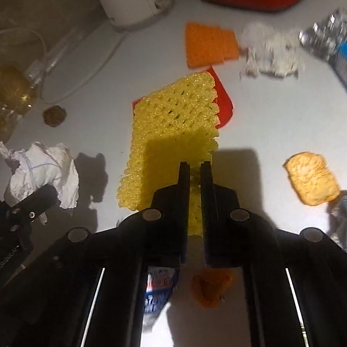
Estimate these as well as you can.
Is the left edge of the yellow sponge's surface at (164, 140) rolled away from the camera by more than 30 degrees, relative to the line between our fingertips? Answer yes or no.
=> yes
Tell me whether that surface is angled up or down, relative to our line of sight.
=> up
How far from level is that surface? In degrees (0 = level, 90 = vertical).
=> 26 degrees
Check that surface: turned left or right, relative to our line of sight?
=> left
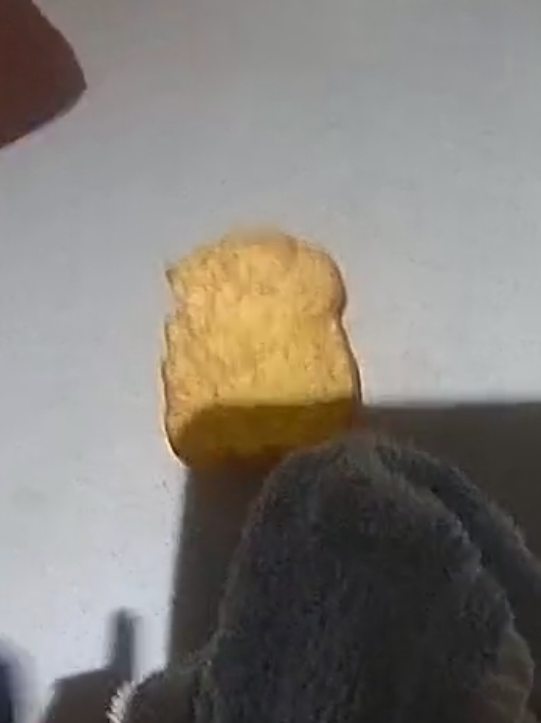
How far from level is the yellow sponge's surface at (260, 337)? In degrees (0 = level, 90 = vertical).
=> 4 degrees
